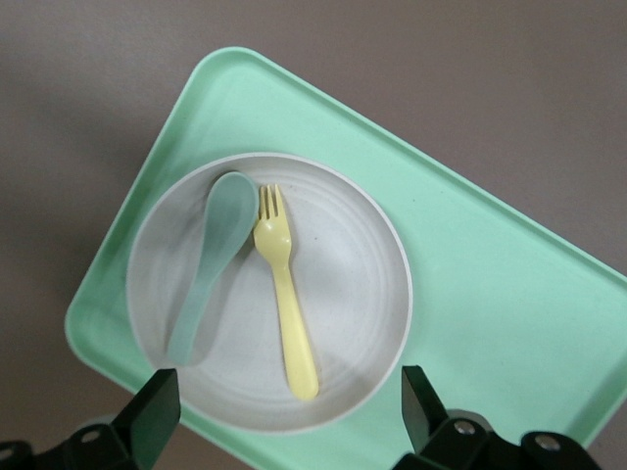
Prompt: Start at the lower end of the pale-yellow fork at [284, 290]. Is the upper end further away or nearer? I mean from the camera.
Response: nearer

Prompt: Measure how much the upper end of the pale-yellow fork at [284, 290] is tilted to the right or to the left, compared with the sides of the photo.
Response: left by 11°

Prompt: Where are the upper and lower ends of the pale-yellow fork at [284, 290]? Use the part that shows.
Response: [263, 186] and [307, 401]

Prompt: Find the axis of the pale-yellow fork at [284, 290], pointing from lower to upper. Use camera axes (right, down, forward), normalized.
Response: [-0.18, -0.98, -0.10]

